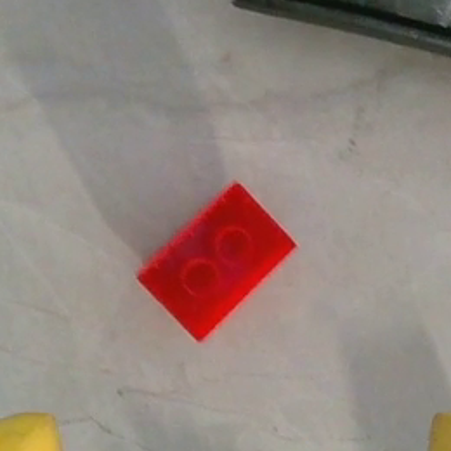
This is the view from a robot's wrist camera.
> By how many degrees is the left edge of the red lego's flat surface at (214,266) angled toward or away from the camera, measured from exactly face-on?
toward by 6°
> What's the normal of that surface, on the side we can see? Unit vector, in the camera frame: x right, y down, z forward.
[0.12, -0.04, -0.99]
